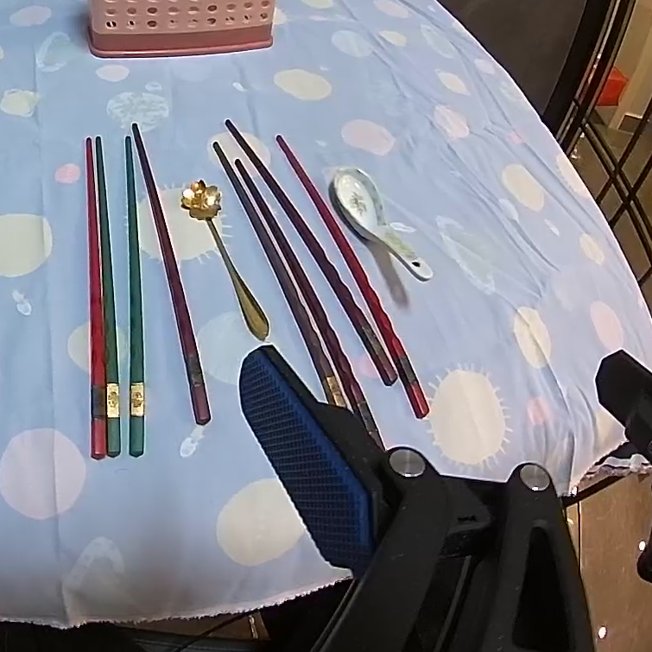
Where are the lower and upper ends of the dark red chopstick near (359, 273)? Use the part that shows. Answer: (425, 417) and (277, 135)
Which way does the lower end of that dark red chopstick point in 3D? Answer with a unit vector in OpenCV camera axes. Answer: x=0.41, y=0.84, z=-0.35
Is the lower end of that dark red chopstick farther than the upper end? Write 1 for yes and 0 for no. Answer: 0
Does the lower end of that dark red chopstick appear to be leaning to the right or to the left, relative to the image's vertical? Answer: to the right
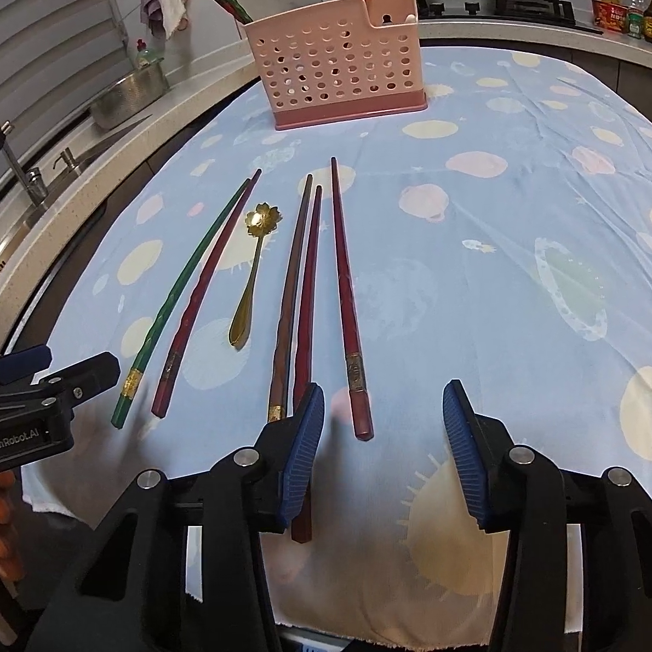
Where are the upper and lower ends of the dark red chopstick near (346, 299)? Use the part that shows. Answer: (332, 157) and (365, 440)
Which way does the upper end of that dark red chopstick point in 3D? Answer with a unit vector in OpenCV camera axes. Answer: x=-0.05, y=-0.81, z=0.58
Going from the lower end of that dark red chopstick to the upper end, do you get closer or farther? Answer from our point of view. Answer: farther
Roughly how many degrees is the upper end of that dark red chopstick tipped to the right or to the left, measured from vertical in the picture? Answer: to the left by 7°
